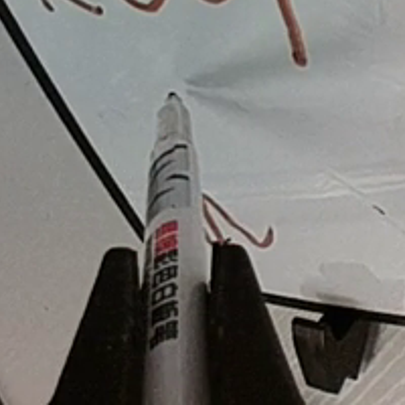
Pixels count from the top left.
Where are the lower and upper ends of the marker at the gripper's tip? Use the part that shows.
(177,404) and (173,94)

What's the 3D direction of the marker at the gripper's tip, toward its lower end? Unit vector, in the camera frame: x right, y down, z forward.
[0.04, 0.47, -0.88]

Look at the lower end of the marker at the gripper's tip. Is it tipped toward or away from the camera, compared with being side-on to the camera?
toward

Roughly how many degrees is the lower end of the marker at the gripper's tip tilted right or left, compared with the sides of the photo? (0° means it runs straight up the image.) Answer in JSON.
{"direction": "right", "degrees": 1}

